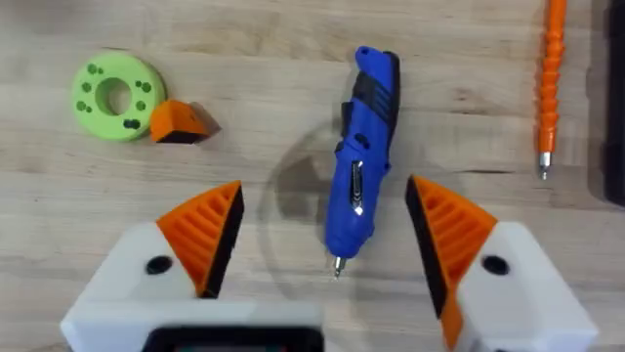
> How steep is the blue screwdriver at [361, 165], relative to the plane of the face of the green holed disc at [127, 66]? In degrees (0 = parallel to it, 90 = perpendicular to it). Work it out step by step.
Ends: lower [337, 278]; upper [387, 49]
Axis, upper to lower (right, down, forward): (-0.21, 0.98, 0.04)
Other normal: (-0.02, 0.07, -1.00)
Result: 2°
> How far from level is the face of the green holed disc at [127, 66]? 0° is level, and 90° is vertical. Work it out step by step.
Normal (right, down, forward): (-0.02, 0.07, -1.00)
Up: (-0.02, 0.07, -1.00)
Result: 0°
